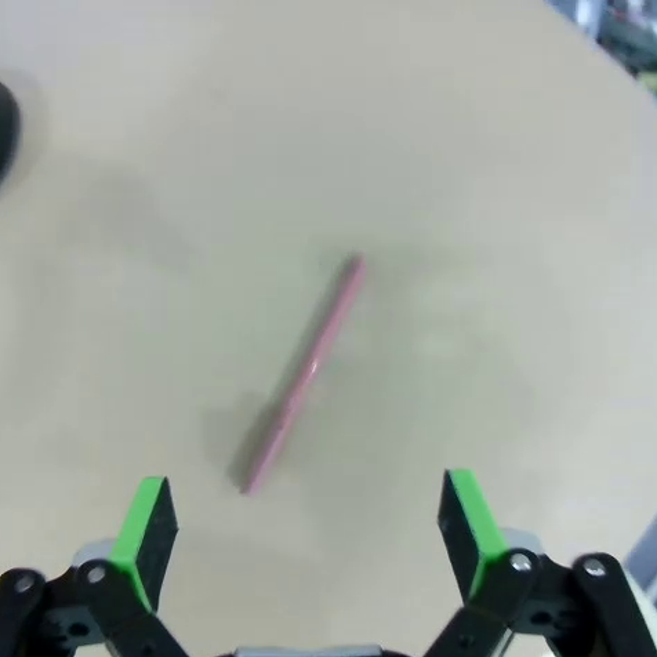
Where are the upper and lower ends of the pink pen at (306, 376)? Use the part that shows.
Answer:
(364, 258) and (247, 494)
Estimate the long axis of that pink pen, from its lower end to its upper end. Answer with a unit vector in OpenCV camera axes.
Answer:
[0.44, -0.90, -0.04]
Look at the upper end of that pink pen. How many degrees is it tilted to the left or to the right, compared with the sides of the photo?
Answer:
To the right by 26 degrees.
